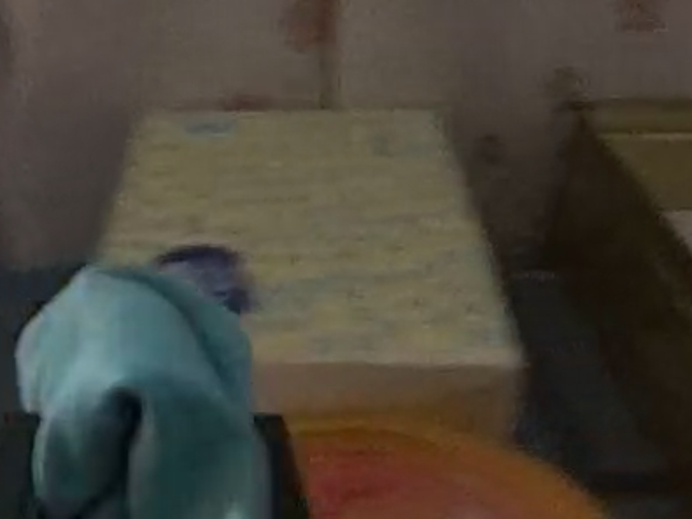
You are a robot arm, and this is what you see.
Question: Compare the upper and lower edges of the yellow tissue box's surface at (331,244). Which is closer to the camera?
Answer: lower

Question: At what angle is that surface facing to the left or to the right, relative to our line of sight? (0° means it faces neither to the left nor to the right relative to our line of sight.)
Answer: 7° right

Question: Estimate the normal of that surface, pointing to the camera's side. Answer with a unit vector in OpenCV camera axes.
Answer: (0.07, -0.85, -0.52)

